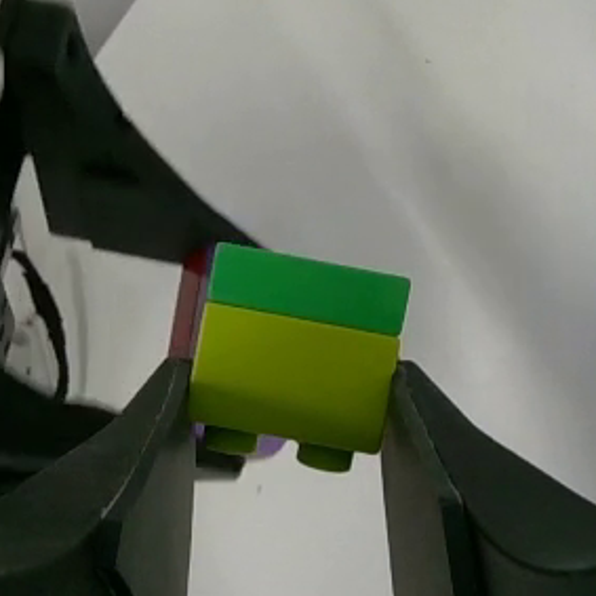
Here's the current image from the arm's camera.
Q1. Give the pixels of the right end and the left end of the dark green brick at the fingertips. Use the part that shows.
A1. (406, 307) and (211, 274)

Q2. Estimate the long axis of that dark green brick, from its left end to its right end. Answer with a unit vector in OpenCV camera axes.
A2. [0.99, 0.17, 0.02]

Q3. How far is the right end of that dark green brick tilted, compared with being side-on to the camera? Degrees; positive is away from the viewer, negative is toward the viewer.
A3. 2

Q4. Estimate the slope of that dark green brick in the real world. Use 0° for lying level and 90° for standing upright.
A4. 45°.

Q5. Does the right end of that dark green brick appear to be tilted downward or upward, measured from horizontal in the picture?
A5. Down.

